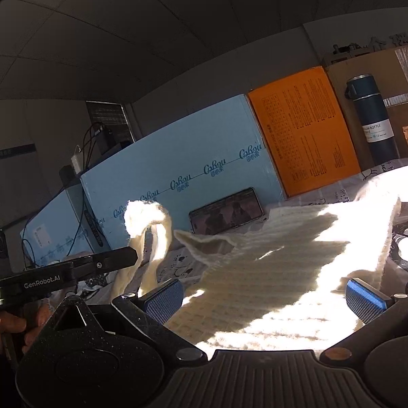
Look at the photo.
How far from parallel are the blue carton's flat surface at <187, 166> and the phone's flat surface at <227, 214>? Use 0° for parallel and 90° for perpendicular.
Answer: 28°
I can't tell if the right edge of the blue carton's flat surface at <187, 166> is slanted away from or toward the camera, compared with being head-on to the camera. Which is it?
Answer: toward the camera
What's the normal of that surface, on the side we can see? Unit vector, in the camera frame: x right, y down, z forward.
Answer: [-0.14, 0.18, -0.97]
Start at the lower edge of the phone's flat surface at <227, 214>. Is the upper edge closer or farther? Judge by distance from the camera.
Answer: farther
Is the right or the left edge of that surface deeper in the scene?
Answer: the left edge
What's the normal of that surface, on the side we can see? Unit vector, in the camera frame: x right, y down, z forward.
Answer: [-0.31, -0.27, -0.91]
